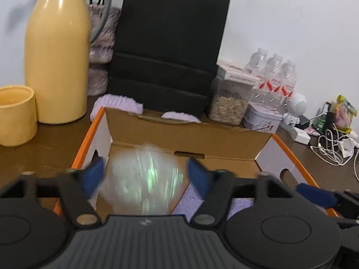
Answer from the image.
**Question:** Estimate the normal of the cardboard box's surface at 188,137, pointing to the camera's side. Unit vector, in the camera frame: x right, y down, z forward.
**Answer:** [0.14, 0.52, -0.84]

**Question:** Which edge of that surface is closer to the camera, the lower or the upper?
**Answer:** The upper edge

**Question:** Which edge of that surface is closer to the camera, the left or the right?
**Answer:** The left edge

